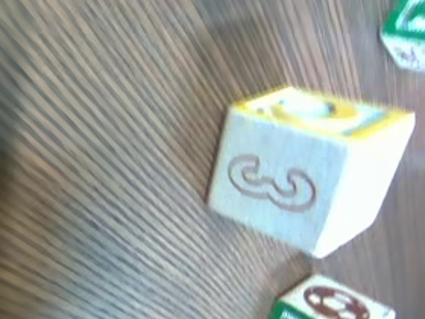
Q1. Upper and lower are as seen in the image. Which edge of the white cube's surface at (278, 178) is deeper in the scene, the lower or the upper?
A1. the lower edge

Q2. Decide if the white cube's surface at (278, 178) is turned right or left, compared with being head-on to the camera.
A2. left

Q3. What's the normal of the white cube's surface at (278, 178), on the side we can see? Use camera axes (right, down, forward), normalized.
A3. [-0.52, 0.24, -0.82]

